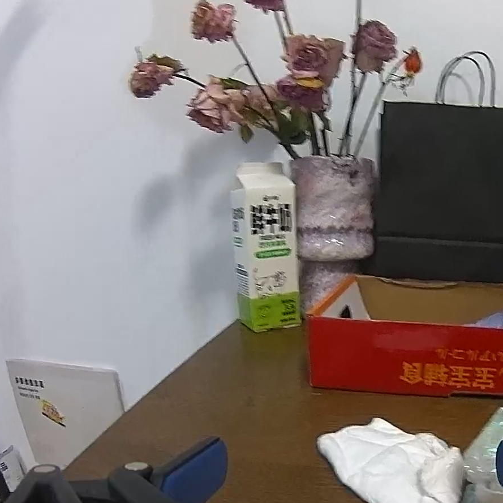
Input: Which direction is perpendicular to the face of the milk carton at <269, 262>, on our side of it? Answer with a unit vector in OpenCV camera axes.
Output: (0.30, 0.06, -0.95)
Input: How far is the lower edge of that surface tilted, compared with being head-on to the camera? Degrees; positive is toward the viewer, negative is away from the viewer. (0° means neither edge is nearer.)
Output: -5
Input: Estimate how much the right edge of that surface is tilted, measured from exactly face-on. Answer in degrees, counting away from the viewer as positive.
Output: 20
